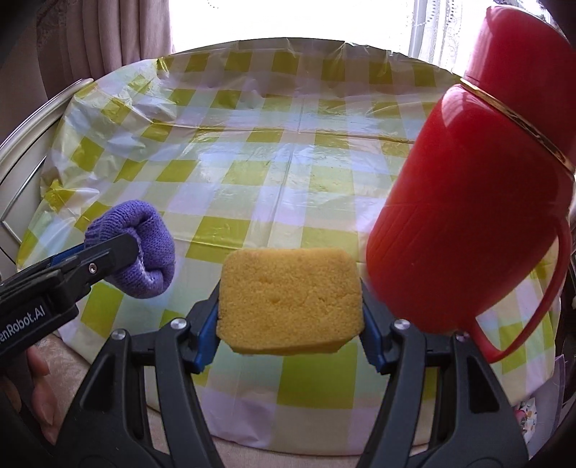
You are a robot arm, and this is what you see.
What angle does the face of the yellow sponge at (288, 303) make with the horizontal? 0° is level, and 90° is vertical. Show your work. Normal (right, down, forward): x=-0.01, y=-0.53, z=-0.85
Up: x=-0.01, y=-0.61, z=-0.79
Result: 6°
